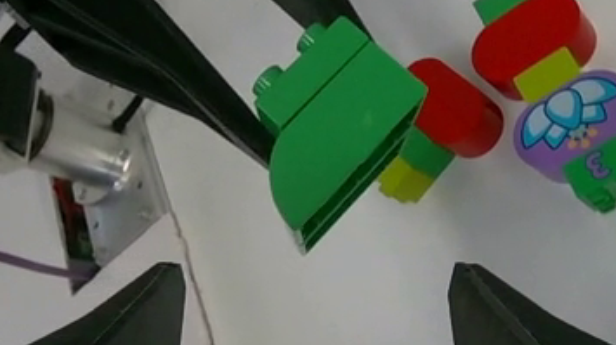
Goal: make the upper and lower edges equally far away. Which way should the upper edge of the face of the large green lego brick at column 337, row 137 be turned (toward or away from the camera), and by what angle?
turn it toward the camera by 17°
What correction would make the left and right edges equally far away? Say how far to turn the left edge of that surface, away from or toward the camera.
0°
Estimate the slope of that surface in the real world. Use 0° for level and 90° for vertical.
35°
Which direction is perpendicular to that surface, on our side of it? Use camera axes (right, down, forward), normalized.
[-0.03, -0.24, -0.97]
